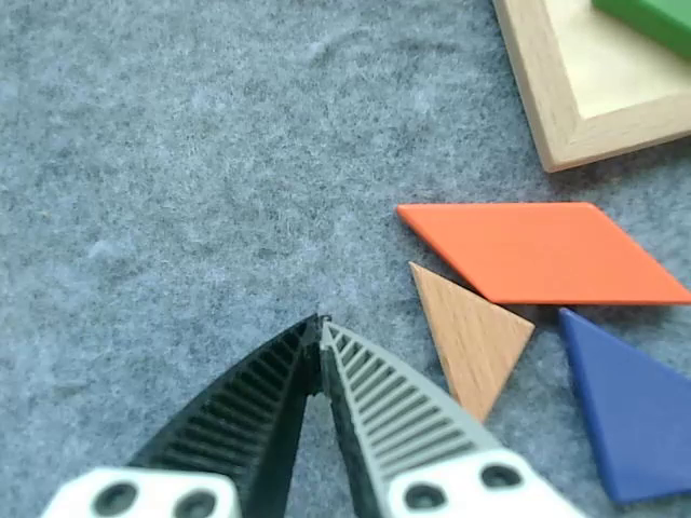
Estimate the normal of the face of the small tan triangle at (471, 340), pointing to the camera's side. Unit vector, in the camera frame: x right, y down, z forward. (-0.11, -0.08, -0.99)
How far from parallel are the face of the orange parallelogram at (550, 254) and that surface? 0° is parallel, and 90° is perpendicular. 0°
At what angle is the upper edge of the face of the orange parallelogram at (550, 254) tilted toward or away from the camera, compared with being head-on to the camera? 6° away
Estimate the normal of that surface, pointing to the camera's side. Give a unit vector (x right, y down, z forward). (-0.12, -0.09, -0.99)
